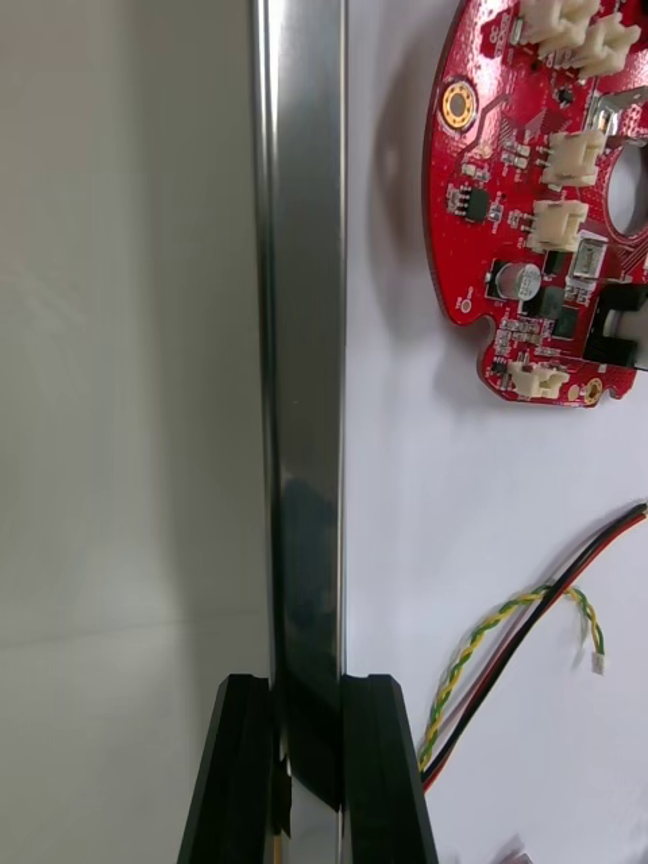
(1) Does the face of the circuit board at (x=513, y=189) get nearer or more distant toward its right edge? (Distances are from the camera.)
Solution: More distant.
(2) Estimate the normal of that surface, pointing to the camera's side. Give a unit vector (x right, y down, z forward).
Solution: [0.32, 0.34, -0.88]
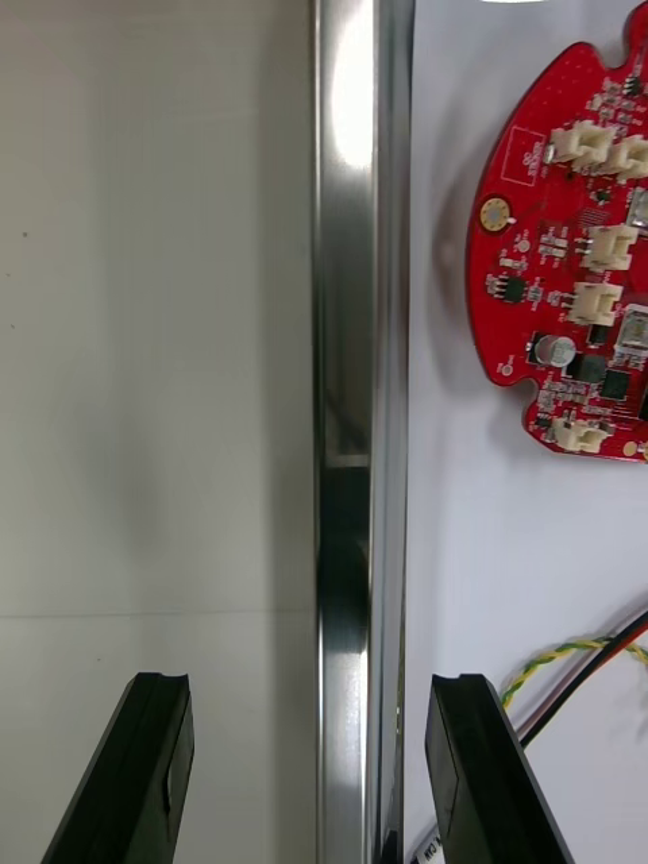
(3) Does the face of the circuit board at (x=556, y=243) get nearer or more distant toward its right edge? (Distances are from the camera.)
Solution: More distant.
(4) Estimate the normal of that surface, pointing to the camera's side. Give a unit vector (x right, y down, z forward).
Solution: [0.21, 0.26, -0.94]
